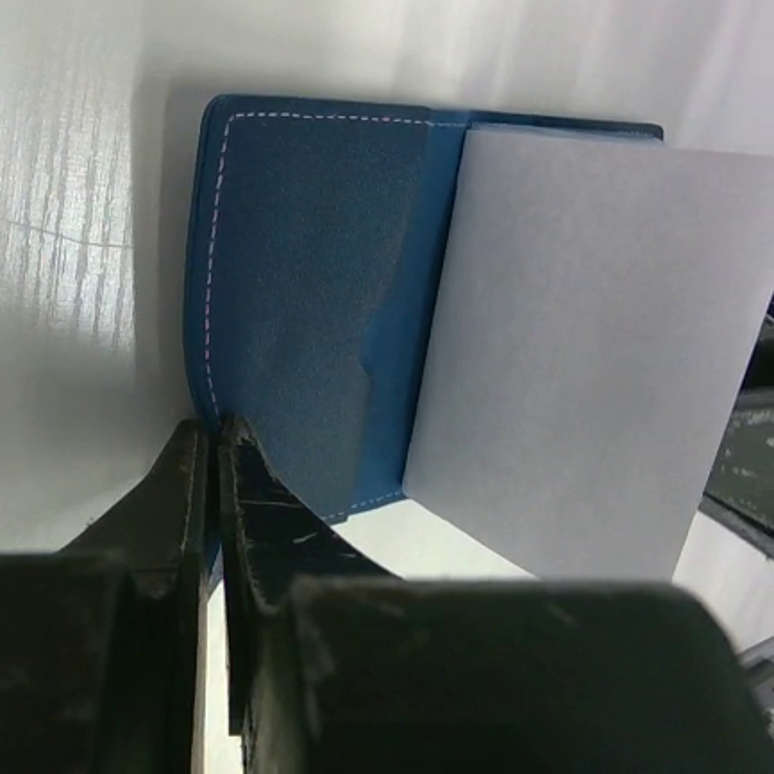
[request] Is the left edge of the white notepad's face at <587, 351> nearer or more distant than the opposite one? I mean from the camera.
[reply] More distant
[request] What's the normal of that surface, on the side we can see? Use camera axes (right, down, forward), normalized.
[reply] (-0.61, 0.16, -0.78)
